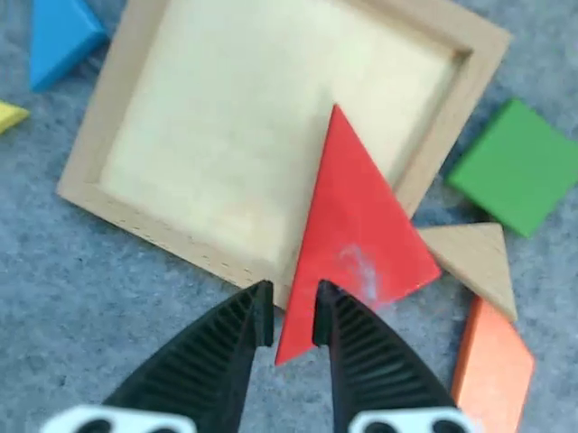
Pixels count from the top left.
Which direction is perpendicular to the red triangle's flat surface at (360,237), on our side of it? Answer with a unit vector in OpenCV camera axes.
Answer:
[-0.10, 0.23, -0.97]
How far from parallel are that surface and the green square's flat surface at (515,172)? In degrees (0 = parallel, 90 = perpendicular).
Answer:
4°.
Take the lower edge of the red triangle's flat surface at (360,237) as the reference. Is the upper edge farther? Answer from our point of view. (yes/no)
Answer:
No.
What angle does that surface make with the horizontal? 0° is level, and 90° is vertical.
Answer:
3°.
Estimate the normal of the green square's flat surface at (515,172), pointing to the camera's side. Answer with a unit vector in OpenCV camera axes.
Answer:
[-0.10, 0.17, -0.98]
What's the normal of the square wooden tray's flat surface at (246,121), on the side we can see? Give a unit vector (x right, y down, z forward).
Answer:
[-0.07, 0.15, -0.99]
